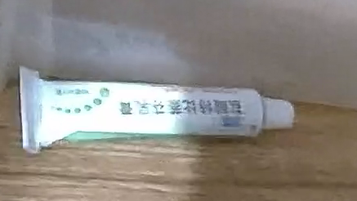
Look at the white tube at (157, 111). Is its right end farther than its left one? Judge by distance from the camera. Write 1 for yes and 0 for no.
1
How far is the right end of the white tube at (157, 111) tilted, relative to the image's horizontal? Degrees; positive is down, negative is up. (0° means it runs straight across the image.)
1
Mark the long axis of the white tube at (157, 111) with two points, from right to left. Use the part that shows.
(293, 115) and (20, 109)
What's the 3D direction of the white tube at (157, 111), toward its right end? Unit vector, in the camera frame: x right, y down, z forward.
(0.95, 0.02, 0.30)
